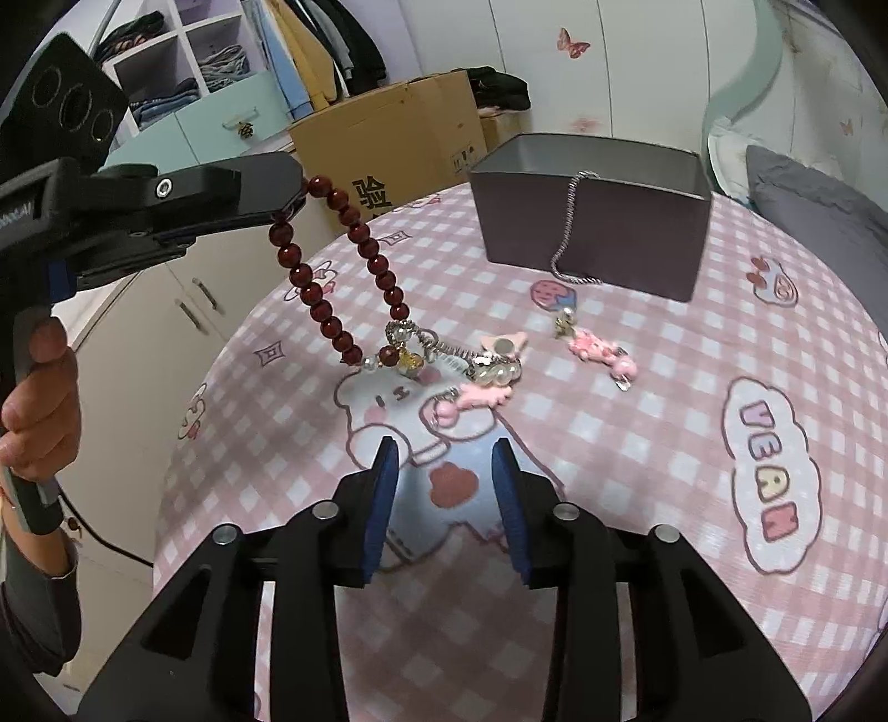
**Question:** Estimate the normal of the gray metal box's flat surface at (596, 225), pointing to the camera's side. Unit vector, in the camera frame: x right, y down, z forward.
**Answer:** x=-0.50, y=0.74, z=-0.46

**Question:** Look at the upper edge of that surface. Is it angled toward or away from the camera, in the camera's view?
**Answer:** Toward.

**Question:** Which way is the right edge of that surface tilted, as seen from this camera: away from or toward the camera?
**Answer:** Toward.

